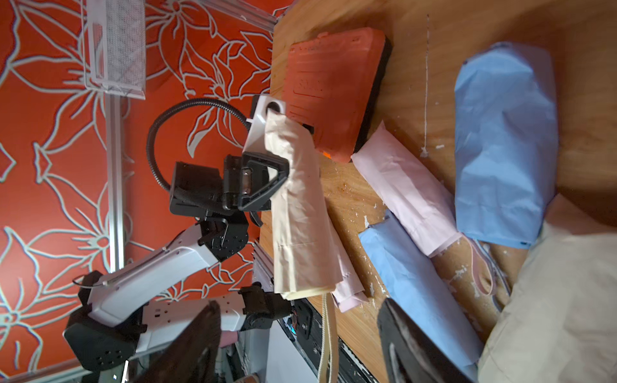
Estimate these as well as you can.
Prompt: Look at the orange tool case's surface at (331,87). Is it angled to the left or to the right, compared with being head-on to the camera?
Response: to the left

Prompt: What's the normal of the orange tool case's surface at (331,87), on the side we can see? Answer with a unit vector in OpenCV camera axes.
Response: x=-0.81, y=0.01, z=-0.58

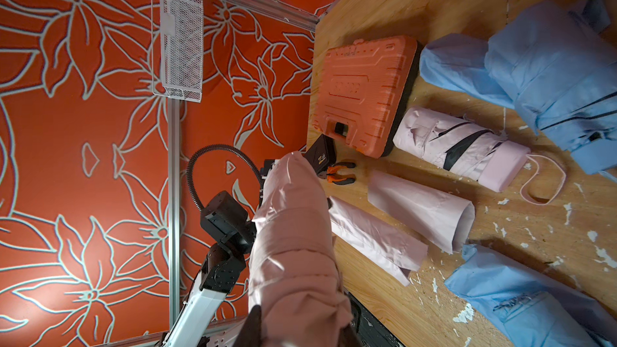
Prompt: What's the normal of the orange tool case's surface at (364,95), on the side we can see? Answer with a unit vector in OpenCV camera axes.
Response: x=-0.88, y=-0.04, z=-0.46

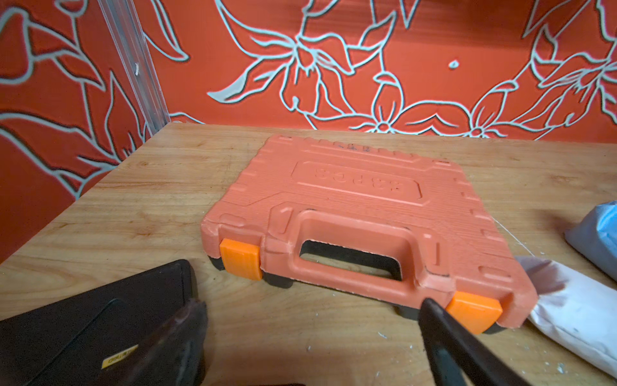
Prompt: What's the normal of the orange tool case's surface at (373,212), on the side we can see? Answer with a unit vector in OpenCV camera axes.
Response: x=0.06, y=-0.76, z=-0.64

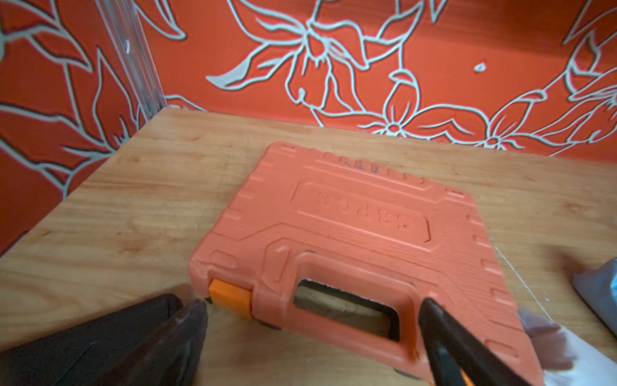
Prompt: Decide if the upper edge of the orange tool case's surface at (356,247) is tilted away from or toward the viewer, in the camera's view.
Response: away from the viewer

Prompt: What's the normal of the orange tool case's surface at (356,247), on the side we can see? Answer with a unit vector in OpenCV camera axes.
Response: x=0.11, y=-0.68, z=-0.72

